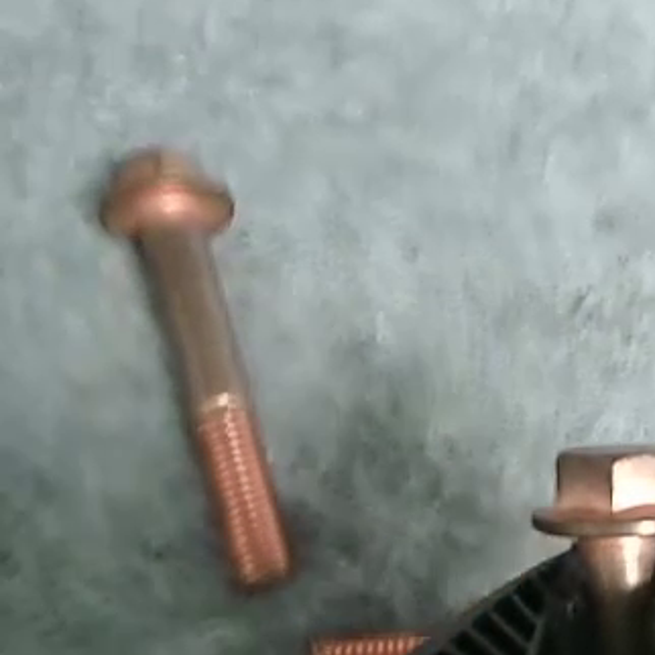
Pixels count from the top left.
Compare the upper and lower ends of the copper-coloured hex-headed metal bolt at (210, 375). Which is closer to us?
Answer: the lower end
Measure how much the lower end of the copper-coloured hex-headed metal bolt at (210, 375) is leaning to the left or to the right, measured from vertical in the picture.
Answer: to the right by 15°
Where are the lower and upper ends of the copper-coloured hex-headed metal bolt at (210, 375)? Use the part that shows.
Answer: (267, 584) and (149, 150)
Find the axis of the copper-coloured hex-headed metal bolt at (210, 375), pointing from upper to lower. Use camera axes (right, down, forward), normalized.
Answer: (0.24, 0.86, -0.44)
